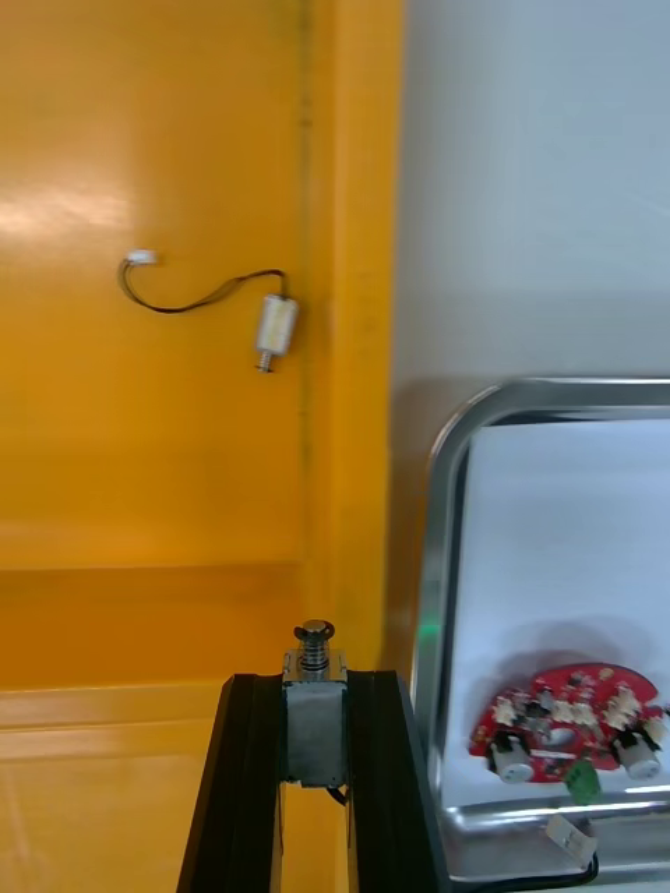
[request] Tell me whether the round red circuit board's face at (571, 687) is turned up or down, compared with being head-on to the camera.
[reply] down
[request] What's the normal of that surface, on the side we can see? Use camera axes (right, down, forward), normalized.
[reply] x=0.07, y=0.47, z=-0.88
